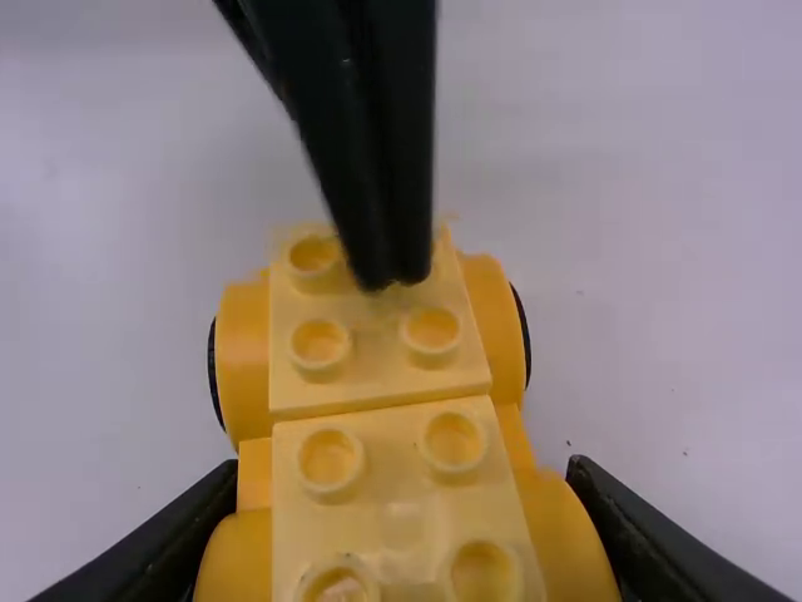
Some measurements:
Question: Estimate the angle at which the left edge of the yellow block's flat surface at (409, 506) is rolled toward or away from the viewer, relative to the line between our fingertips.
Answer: away from the viewer by 1 deg

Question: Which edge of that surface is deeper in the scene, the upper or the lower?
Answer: the upper edge

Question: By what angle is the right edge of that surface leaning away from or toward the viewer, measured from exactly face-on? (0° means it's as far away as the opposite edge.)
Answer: toward the viewer by 1 deg

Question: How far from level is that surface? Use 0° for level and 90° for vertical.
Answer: 1 deg

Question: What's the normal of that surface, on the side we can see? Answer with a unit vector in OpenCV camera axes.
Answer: (-0.03, -0.60, -0.80)

